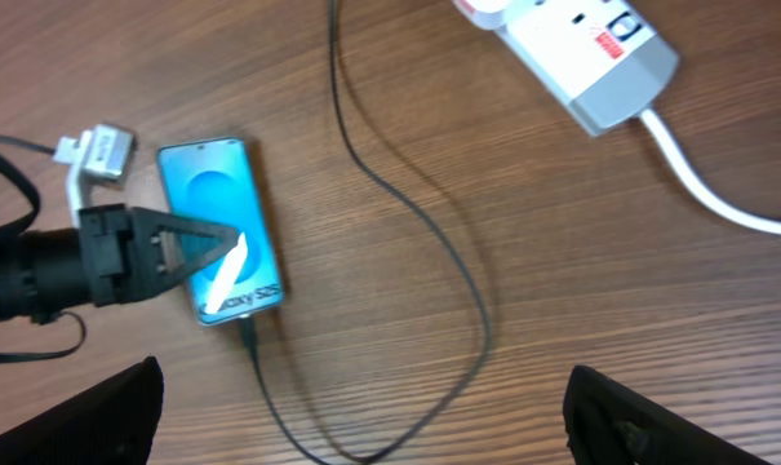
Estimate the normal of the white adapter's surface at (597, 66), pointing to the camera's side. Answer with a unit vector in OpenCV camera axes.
x=-0.20, y=0.02, z=-0.98

